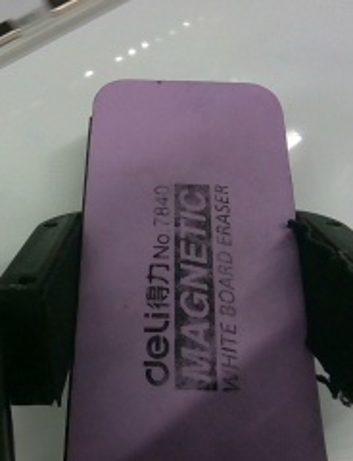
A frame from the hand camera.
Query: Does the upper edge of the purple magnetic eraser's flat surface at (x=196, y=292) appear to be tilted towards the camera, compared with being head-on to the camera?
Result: No.
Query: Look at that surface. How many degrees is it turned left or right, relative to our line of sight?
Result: Right by 7 deg.
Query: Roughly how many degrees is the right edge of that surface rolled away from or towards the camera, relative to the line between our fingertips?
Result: Away by 1 deg.
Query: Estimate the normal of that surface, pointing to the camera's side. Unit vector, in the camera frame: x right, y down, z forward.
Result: [0.08, -0.38, -0.92]
